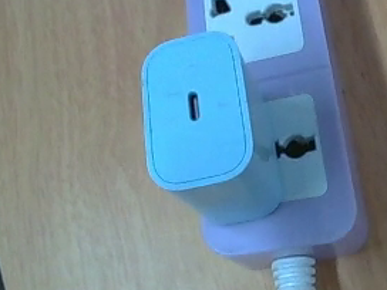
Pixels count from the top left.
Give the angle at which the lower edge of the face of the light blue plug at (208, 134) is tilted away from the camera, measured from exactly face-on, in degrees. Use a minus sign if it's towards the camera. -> -21
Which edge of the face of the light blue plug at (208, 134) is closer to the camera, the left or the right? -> Right.
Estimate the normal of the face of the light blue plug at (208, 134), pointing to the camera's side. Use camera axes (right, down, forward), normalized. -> (-0.32, -0.32, -0.89)
